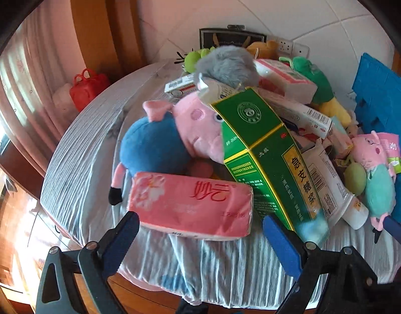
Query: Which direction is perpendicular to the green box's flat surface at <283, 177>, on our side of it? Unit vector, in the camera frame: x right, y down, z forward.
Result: [0.17, -0.18, -0.97]
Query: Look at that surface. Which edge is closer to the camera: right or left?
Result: left
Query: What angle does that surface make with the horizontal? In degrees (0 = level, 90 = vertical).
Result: 31 deg
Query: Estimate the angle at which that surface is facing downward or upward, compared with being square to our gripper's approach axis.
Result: 21 deg up
